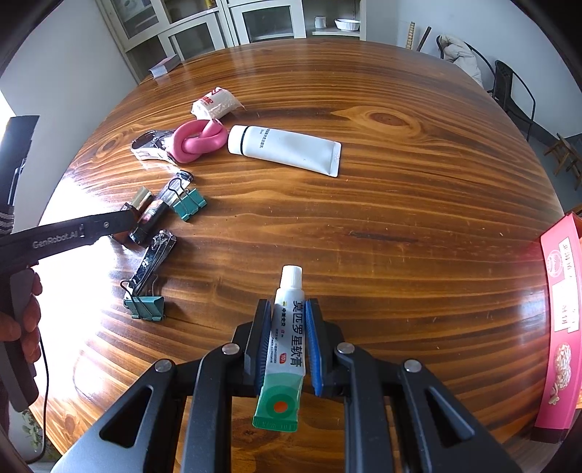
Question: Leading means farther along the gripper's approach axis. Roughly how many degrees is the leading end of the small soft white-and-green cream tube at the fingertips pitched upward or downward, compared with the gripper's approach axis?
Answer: 29° up

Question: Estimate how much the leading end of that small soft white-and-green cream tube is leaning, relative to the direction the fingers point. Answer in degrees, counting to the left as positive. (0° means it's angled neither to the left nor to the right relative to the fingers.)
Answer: -5

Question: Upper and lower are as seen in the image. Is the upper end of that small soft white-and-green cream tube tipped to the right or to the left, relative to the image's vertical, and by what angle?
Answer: 5° right

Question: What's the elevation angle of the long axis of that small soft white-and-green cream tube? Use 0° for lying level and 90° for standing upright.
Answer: 23°

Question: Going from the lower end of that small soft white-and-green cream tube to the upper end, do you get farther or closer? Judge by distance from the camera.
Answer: farther

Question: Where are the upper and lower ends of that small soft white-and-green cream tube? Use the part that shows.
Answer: (293, 265) and (277, 431)

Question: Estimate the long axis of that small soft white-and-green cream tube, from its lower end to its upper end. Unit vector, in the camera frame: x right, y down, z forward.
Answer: x=0.07, y=-0.65, z=0.76

